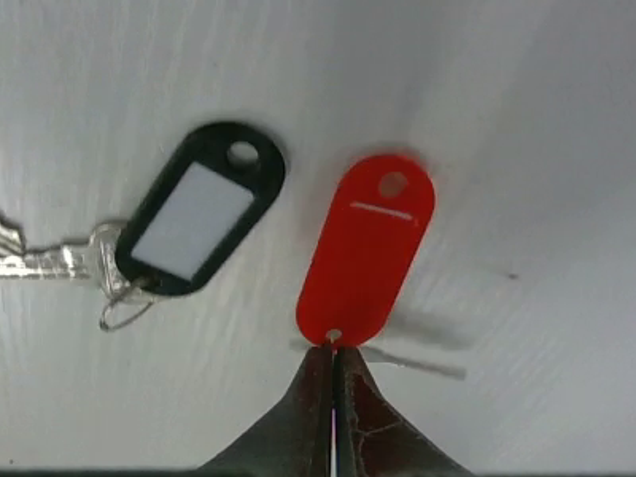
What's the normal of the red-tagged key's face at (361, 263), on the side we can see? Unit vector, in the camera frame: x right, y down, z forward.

[-0.01, 0.58, -0.82]

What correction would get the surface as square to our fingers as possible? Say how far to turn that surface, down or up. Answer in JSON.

{"turn": "down", "degrees": 11}

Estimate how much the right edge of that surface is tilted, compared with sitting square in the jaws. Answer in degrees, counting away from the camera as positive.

1

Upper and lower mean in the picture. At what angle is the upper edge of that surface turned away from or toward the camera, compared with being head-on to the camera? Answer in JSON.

{"direction": "toward", "degrees": 38}

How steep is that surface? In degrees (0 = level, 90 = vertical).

12 deg

